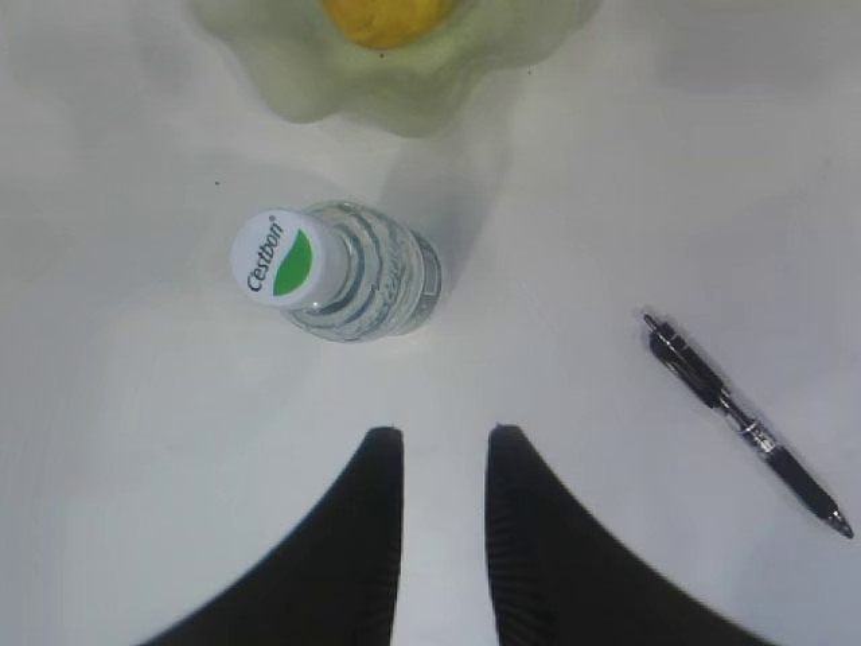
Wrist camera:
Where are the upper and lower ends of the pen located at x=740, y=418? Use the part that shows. x=642, y=317 and x=853, y=536
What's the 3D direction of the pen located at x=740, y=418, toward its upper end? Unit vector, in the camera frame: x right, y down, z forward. (-0.67, -0.73, 0.09)
